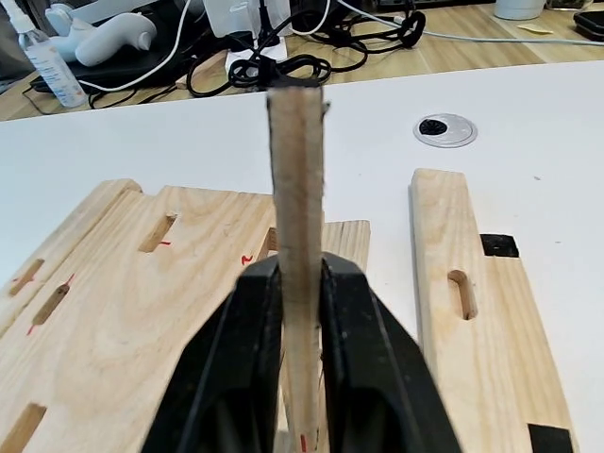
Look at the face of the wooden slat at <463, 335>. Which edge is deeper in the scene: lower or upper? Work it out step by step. Normal (right, down, forward): x=-0.07, y=-0.65, z=-0.75
Result: Upper
